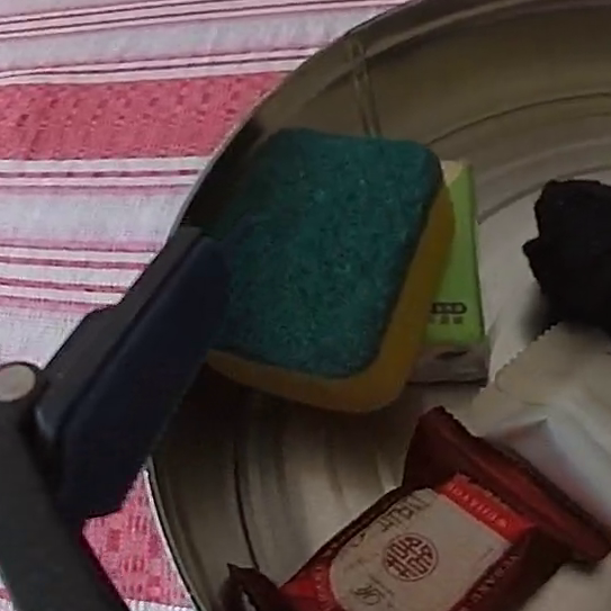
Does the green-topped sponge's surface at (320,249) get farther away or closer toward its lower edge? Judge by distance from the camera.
Closer.
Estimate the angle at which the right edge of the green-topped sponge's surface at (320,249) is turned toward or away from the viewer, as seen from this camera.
Toward by 19°.
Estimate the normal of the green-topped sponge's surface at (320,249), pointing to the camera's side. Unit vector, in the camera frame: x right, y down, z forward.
x=-0.30, y=-0.43, z=-0.85
